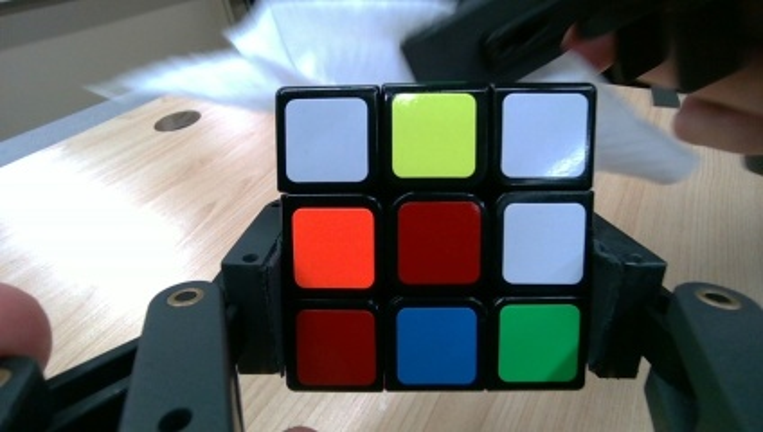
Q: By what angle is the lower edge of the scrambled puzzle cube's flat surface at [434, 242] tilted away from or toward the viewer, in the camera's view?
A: 9 degrees away
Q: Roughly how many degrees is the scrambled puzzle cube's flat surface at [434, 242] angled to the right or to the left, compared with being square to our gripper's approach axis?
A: 2 degrees left
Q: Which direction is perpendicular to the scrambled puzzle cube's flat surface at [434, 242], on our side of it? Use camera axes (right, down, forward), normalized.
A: [-0.03, 0.09, -1.00]
